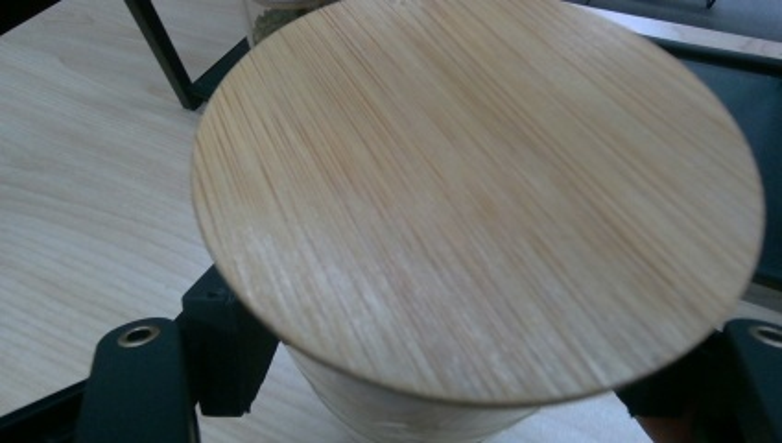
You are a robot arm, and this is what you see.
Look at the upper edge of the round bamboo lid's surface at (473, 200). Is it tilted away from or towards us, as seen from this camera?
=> Away
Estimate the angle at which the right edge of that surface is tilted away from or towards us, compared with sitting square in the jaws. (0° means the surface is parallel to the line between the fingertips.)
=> Towards by 2 degrees
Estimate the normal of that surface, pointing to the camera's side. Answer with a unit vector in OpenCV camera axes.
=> x=-0.02, y=-0.50, z=-0.87
